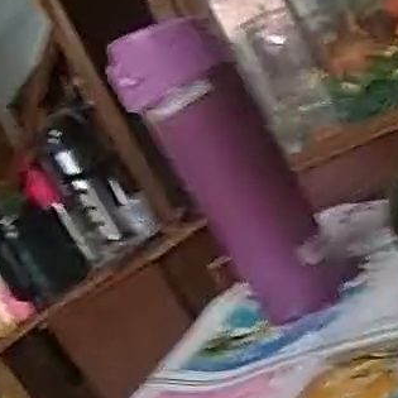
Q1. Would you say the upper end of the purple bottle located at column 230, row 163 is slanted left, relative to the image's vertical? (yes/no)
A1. Yes.

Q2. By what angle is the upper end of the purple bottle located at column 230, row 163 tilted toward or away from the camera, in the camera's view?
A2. 4 degrees toward the camera.

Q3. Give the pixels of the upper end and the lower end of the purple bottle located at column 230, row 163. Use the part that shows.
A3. column 146, row 19 and column 319, row 309

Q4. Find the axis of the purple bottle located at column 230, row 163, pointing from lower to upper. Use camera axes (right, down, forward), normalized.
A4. [-0.55, -0.83, -0.08]

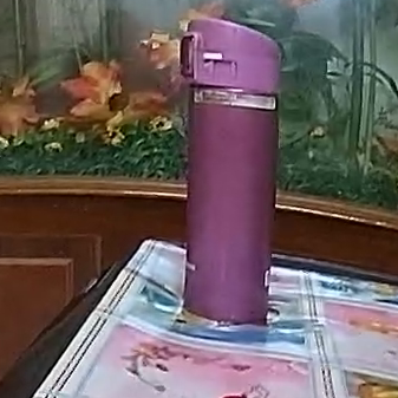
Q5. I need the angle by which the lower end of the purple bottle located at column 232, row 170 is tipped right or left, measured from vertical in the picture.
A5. 2 degrees left.

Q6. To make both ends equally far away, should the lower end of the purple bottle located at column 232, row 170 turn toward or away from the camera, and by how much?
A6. Turn it 7 degrees toward the camera.

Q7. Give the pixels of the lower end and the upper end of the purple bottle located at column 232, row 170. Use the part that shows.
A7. column 224, row 322 and column 233, row 21

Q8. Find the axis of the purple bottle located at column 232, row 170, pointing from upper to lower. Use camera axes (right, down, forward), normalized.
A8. [-0.05, 0.99, 0.16]

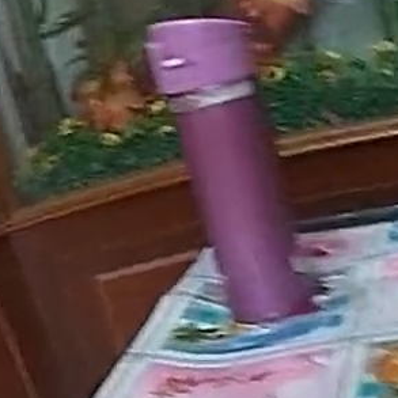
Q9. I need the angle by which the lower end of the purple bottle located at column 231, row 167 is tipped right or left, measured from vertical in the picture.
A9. 15 degrees right.

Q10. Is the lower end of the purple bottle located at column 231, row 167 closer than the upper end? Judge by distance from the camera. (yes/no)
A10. No.

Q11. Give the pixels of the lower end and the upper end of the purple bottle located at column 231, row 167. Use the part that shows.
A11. column 273, row 322 and column 190, row 14

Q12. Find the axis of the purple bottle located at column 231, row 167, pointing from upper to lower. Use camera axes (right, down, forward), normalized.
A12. [0.28, 0.94, 0.20]

